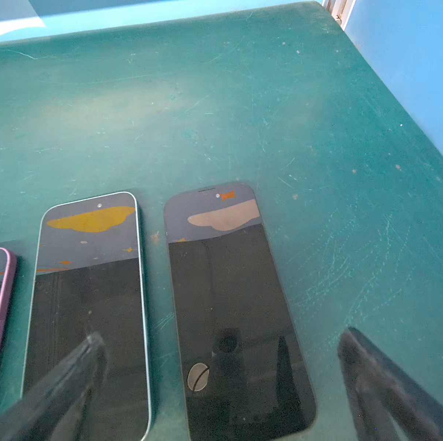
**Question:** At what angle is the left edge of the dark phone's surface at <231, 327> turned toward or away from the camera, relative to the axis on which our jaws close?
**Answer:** away by 2°

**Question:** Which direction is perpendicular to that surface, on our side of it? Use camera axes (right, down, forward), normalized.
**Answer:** [-0.01, -0.43, -0.90]

